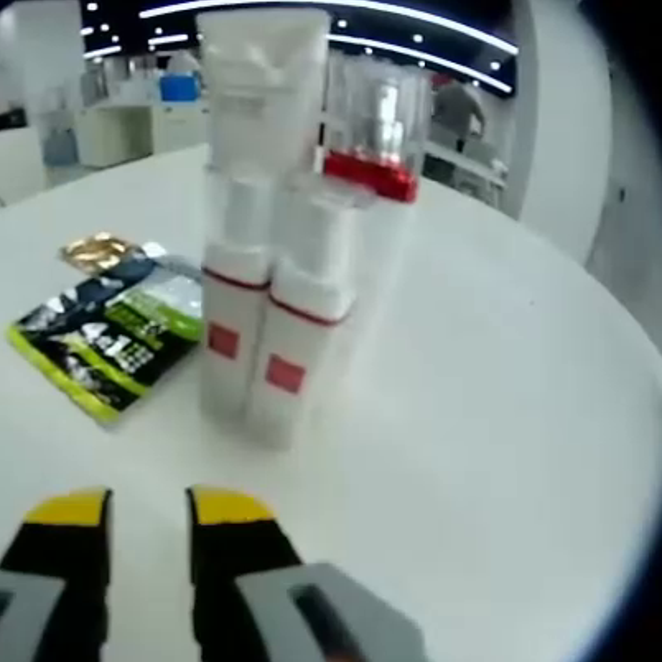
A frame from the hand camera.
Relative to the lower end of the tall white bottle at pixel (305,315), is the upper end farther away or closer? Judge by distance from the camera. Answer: closer
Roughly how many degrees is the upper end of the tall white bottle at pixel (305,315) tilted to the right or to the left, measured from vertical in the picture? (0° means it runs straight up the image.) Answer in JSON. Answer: {"direction": "right", "degrees": 14}
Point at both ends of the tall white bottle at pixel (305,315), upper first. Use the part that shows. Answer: (329,185) and (266,442)
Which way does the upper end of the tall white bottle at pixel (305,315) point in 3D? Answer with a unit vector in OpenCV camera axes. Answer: [0.27, -0.82, -0.50]
